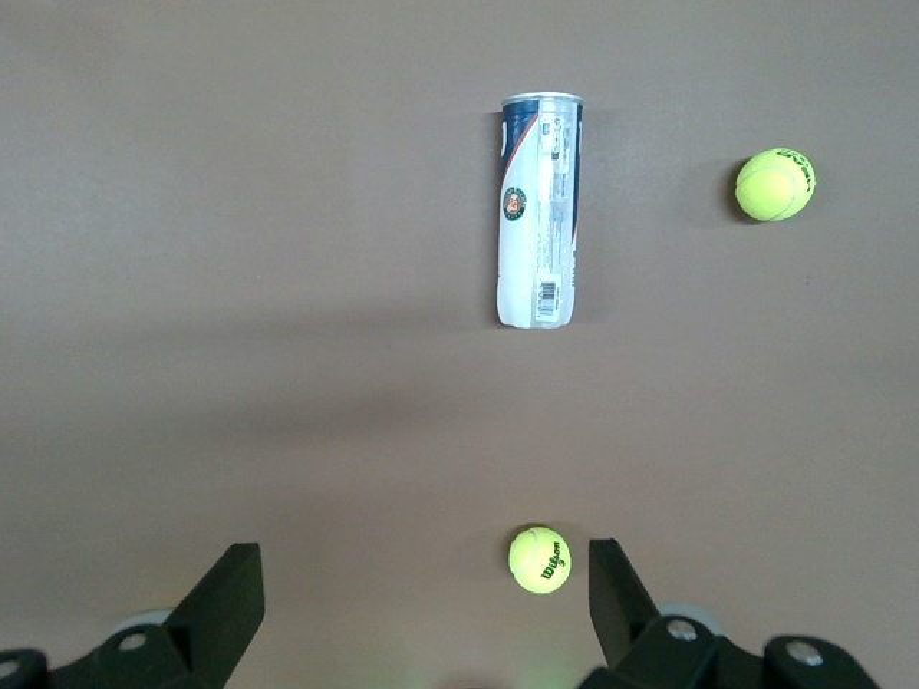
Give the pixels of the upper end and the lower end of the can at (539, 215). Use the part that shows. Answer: (546, 92) and (533, 328)
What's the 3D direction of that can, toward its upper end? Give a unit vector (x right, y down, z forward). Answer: (0.03, -0.98, -0.22)
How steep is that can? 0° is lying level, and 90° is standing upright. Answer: 1°
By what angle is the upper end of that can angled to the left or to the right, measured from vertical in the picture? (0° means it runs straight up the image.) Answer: Right by 3°
